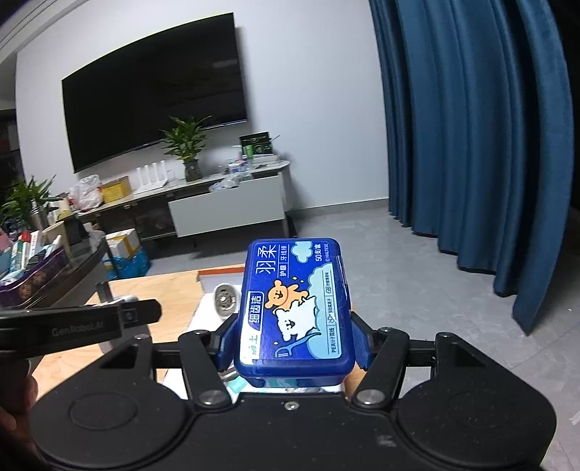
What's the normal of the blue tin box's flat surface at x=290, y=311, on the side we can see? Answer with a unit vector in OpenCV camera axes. x=-0.07, y=-0.75, z=-0.65
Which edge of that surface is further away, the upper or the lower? the upper edge
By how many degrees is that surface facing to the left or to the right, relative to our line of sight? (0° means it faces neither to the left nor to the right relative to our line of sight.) to the left by 4 degrees
